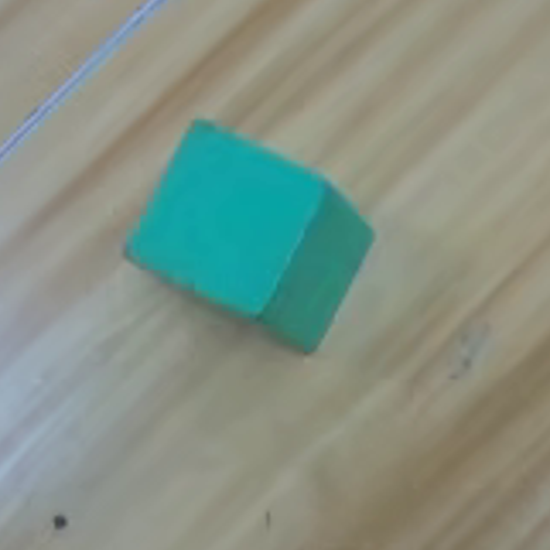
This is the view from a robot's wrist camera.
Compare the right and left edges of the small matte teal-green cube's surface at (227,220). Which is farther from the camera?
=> left
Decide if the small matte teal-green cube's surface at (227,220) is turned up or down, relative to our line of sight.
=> up
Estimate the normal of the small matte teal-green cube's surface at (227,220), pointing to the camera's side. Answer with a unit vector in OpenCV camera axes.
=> (-0.34, -0.26, -0.90)
